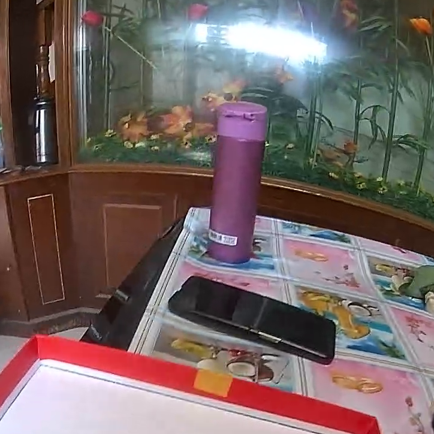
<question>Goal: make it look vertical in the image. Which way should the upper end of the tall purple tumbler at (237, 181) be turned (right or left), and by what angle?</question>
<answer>Turn it 5° left</answer>
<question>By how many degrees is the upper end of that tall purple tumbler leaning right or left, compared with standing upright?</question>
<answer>4° left</answer>
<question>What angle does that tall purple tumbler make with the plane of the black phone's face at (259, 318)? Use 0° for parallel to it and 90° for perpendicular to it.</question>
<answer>86°</answer>
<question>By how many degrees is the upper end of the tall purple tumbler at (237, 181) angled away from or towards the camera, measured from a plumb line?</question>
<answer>0°</answer>
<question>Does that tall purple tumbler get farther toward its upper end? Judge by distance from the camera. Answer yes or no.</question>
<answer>No</answer>
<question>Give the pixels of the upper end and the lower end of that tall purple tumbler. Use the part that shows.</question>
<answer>(243, 101) and (228, 263)</answer>
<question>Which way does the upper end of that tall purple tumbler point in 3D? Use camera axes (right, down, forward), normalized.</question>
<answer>[0.10, -0.96, -0.26]</answer>
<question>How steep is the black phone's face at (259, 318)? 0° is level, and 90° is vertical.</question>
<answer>2°</answer>
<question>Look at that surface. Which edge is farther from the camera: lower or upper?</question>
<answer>Upper</answer>
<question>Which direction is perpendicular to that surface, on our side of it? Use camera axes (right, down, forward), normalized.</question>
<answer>[0.15, -0.94, -0.31]</answer>
